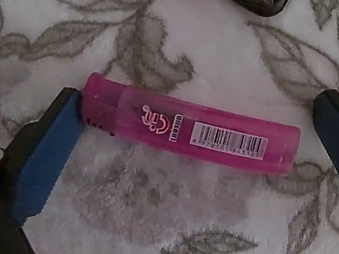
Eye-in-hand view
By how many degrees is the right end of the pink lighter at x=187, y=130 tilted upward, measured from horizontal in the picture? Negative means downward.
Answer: -16
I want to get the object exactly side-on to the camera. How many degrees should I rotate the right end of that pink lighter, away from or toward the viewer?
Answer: Turn it 1° away from the viewer.
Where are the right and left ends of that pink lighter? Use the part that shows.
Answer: x=295, y=154 and x=81, y=94
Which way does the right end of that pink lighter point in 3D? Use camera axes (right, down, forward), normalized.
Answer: (0.96, 0.29, -0.07)
